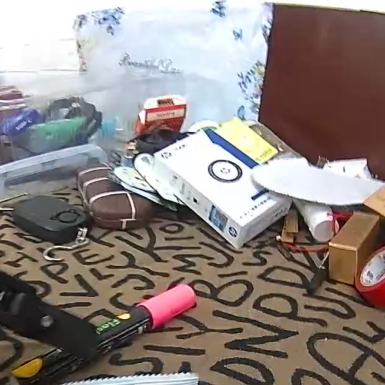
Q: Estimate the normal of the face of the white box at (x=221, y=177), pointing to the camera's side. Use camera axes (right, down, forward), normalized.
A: (0.08, -0.69, -0.72)
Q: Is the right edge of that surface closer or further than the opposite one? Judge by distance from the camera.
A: Further
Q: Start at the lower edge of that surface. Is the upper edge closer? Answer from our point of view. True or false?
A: False
